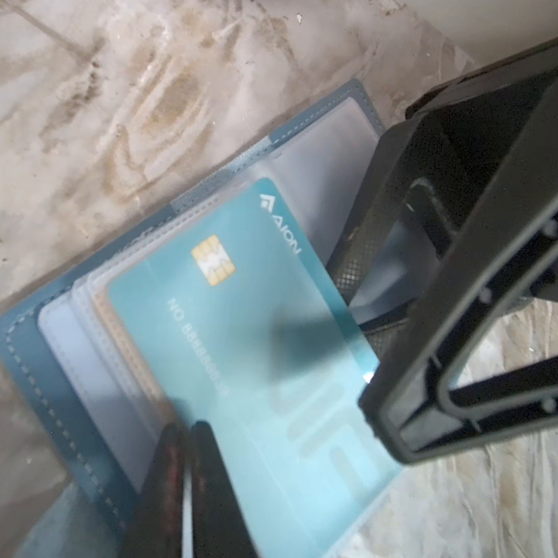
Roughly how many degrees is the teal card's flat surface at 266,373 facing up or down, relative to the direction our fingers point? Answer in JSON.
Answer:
{"direction": "up", "degrees": 36}
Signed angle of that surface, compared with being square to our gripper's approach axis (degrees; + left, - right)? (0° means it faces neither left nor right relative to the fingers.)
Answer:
-15
